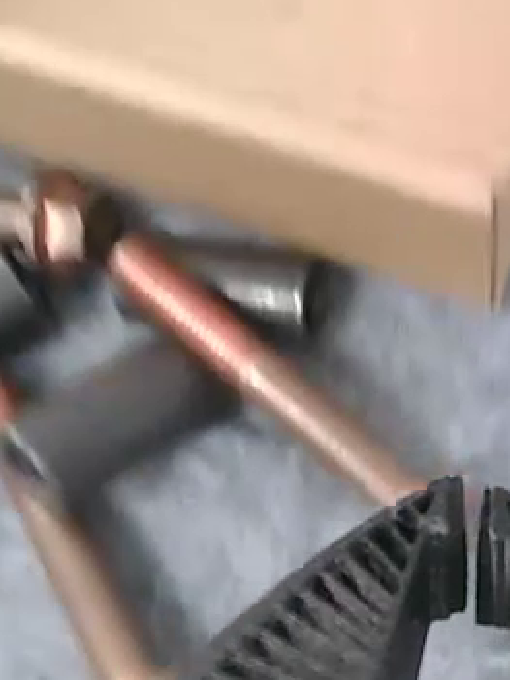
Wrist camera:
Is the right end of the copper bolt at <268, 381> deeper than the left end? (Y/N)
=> N
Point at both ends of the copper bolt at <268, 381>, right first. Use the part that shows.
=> <410, 502> and <111, 248>
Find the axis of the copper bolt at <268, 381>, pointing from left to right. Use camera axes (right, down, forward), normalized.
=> (0.71, 0.64, -0.29)
